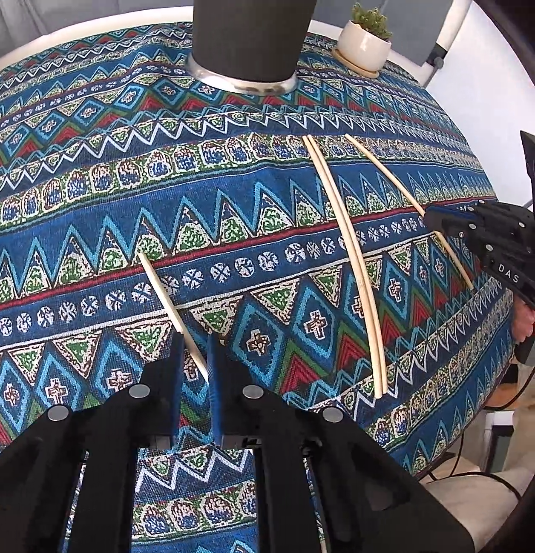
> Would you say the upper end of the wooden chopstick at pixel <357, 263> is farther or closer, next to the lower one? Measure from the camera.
Farther.
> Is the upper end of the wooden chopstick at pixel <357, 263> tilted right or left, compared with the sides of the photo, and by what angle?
Left by 16°.
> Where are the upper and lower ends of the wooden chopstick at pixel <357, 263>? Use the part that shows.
<305, 135> and <380, 398>
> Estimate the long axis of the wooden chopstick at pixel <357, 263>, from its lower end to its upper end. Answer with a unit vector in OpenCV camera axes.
(-0.20, -0.95, 0.25)
